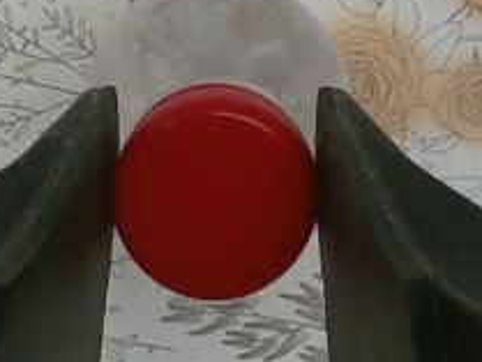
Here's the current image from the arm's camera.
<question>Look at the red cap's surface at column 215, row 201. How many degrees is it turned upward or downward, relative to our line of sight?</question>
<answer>downward by 16°</answer>
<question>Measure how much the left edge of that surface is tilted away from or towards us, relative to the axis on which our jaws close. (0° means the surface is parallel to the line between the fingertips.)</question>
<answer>towards us by 1°</answer>
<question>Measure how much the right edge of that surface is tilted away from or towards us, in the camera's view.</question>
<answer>0°</answer>
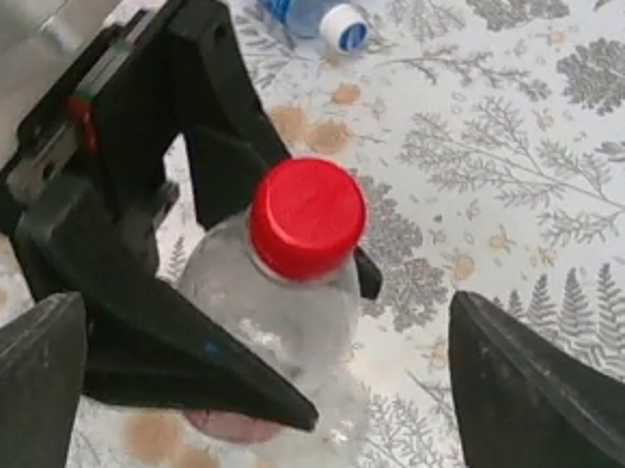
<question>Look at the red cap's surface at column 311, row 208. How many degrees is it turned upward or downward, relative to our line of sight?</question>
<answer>upward by 30°</answer>
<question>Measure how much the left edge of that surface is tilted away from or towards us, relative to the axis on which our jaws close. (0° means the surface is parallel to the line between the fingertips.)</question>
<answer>towards us by 5°</answer>
